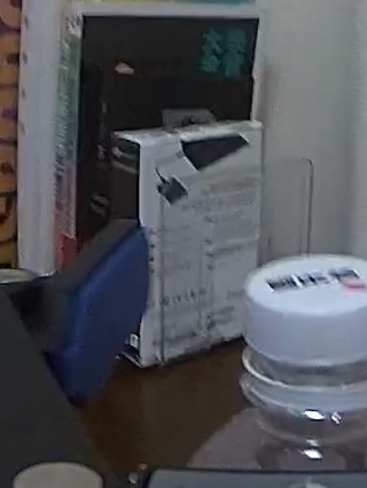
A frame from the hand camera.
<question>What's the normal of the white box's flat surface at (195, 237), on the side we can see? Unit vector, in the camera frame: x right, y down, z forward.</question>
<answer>(0.65, 0.23, -0.73)</answer>
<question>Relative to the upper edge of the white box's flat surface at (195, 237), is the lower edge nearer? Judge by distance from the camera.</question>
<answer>Nope.</answer>
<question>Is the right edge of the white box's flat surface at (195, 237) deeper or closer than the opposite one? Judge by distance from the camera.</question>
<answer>Deeper.</answer>
